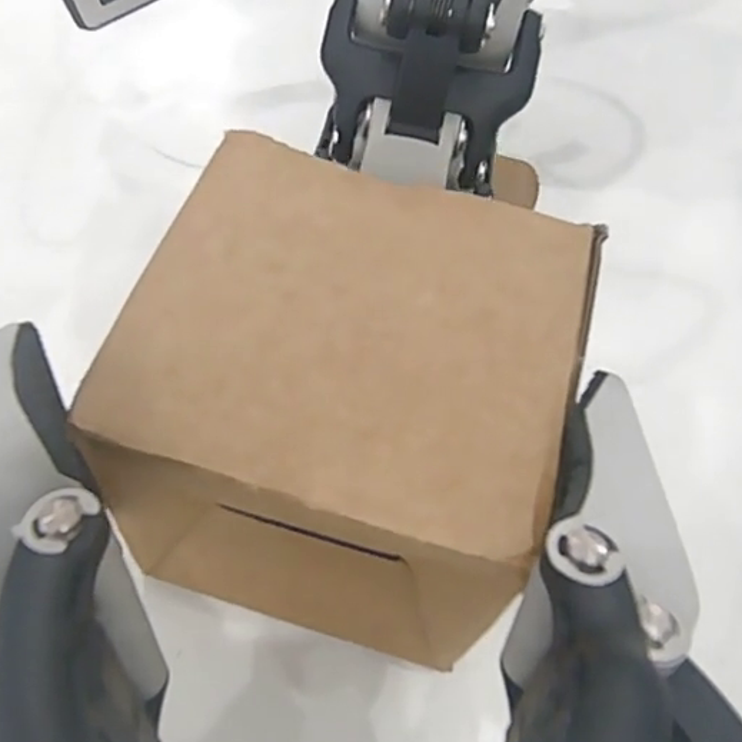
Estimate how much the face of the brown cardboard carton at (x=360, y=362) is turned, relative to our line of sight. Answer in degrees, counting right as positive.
10
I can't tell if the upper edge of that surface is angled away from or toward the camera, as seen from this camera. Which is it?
away
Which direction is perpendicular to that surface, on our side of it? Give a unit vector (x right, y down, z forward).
[0.16, -0.51, -0.84]
